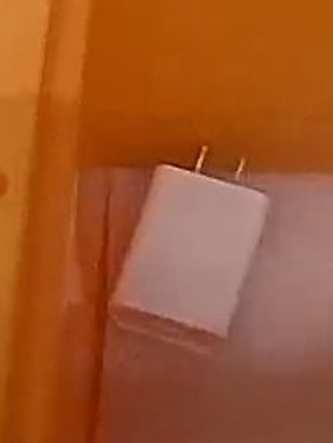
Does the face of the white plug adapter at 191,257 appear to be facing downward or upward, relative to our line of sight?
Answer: Up.
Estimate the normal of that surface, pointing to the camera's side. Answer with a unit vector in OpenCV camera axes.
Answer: (0.04, -0.34, -0.94)
